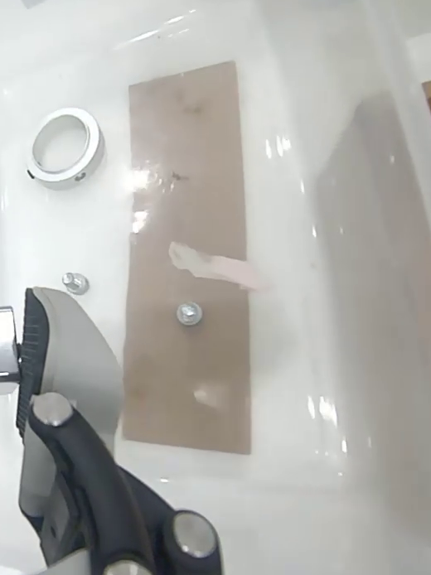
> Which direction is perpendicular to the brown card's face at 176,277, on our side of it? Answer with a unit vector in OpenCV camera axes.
x=0.05, y=-0.20, z=-0.98
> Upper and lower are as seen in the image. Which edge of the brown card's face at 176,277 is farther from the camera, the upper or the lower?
The upper edge
